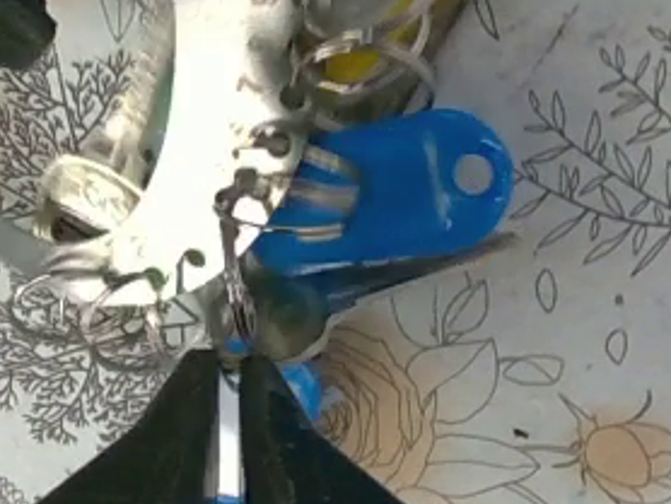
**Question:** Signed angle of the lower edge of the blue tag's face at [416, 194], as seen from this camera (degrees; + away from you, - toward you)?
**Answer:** 1

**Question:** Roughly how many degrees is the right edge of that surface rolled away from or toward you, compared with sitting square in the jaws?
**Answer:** toward me by 21 degrees

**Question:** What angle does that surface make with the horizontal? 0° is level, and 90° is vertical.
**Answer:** 14 degrees

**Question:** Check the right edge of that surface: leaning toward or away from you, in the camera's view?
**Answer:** toward me

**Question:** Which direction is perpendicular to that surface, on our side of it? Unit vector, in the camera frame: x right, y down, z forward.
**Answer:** x=-0.27, y=0.08, z=-0.96

